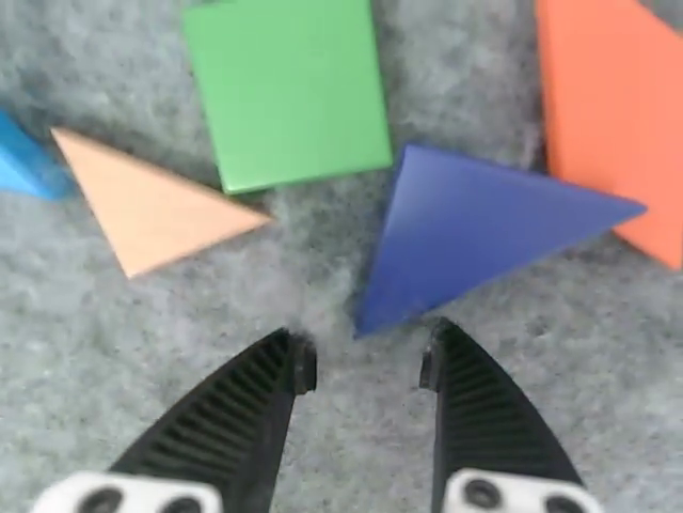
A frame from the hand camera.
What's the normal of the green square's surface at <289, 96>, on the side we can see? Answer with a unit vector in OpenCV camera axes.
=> [-0.05, 0.30, -0.95]
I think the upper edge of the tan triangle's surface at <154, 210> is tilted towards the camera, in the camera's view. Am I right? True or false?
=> true
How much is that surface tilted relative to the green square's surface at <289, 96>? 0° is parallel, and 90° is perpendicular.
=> 3°
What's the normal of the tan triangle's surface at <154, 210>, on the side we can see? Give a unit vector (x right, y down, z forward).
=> [-0.01, 0.33, -0.94]
